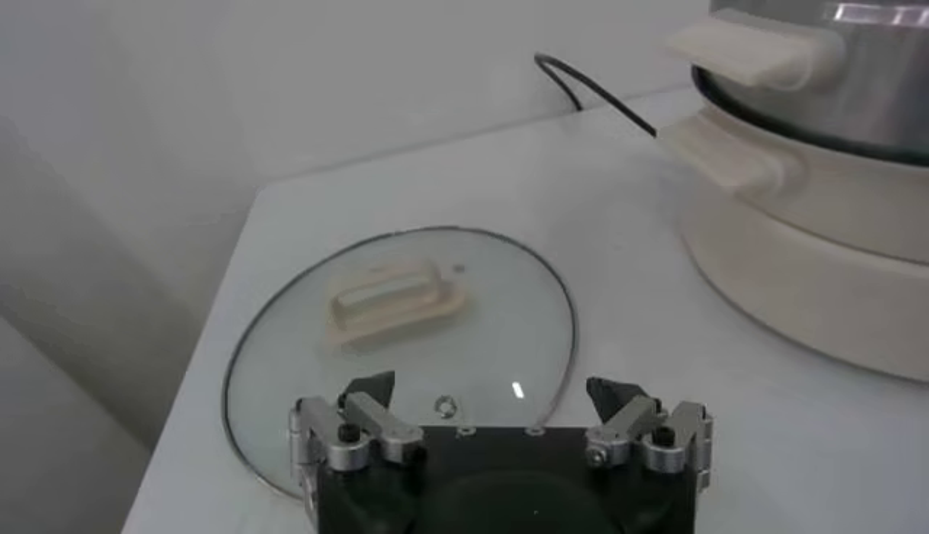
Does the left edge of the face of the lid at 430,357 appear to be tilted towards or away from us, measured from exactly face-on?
Away

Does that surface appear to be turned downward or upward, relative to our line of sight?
Up

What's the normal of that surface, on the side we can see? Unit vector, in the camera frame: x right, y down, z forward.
[-0.16, -0.74, -0.65]

